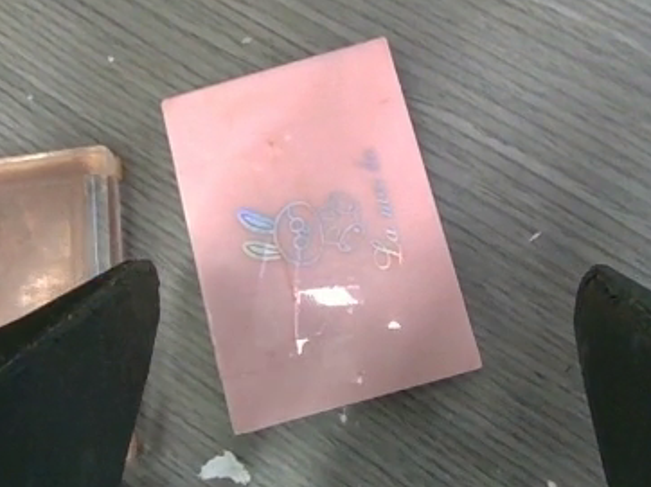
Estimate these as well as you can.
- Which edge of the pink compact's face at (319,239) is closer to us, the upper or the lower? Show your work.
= Normal (right, down, forward): [-0.13, -0.18, -0.98]
Result: lower
